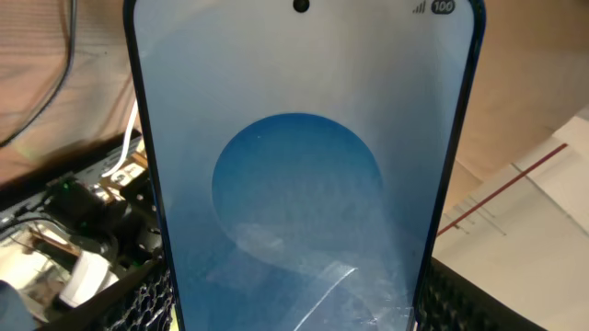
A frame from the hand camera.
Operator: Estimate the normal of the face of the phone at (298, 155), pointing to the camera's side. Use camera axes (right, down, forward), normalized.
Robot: (-0.03, 0.36, -0.93)
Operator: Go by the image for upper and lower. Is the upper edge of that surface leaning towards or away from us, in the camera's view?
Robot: towards us
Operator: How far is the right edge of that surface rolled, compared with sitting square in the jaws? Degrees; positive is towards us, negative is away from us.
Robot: 1
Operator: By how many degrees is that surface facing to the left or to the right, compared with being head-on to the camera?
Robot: to the left by 1°
